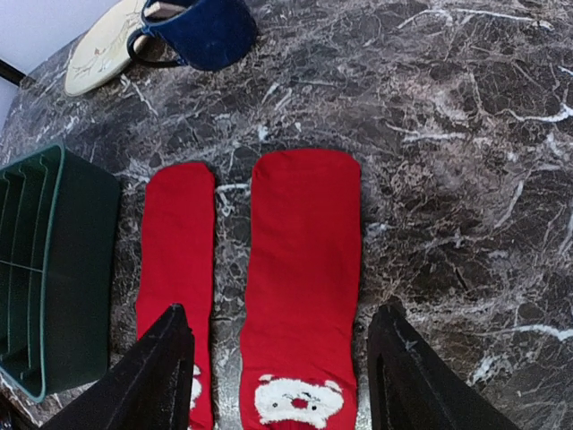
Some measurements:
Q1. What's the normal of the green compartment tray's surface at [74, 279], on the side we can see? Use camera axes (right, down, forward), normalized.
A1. x=0.98, y=-0.01, z=-0.20

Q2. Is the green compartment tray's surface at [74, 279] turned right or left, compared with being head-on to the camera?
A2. Right

